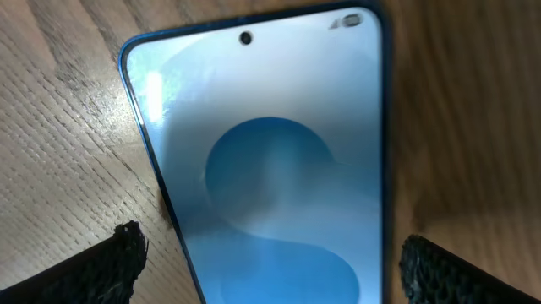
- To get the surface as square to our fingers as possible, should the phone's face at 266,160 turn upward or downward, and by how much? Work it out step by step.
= Normal (right, down, forward): (-0.03, 0.36, -0.93)
Fingers: (0.01, -0.44, 0.90)
Result: Turn it downward by 5 degrees.
